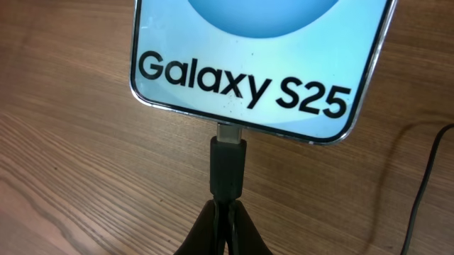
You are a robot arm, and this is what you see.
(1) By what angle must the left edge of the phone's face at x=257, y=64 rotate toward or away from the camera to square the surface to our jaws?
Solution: Turn it 11° toward the camera
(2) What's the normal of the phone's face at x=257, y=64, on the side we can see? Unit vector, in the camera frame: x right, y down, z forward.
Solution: x=-0.19, y=0.15, z=-0.97
